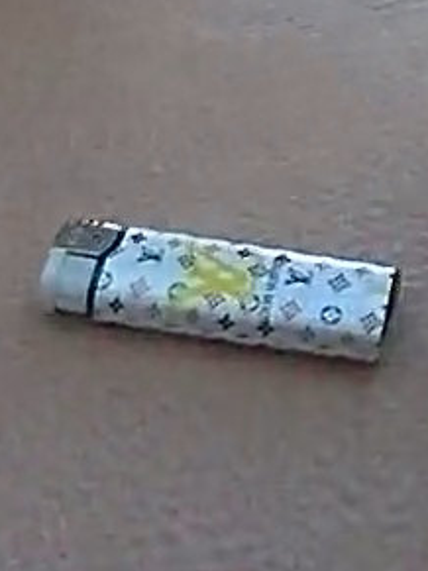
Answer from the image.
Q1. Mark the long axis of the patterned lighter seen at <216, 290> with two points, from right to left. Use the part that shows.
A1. <392, 318> and <44, 262>

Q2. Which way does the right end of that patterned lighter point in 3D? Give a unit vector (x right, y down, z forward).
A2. (0.96, 0.15, -0.25)

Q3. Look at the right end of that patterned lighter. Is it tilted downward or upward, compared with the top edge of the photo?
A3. down

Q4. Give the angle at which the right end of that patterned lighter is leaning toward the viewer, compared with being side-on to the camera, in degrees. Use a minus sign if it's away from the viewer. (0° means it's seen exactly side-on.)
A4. 14

